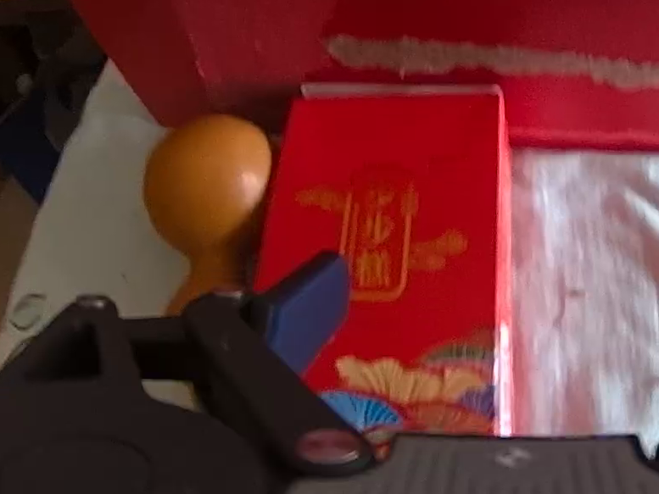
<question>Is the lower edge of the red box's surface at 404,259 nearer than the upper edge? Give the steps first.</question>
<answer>Normal (right, down, forward): (-0.28, -0.38, -0.88)
Result: yep</answer>
